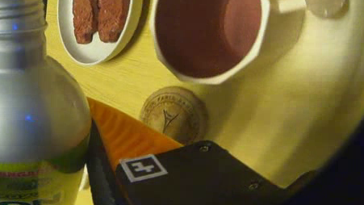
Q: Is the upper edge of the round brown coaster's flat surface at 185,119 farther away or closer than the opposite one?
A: Closer
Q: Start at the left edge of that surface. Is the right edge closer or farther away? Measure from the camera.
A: Closer
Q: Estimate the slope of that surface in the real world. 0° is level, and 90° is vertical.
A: 5 degrees
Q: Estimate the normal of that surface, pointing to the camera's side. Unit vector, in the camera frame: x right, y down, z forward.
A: [-0.51, 0.11, -0.85]
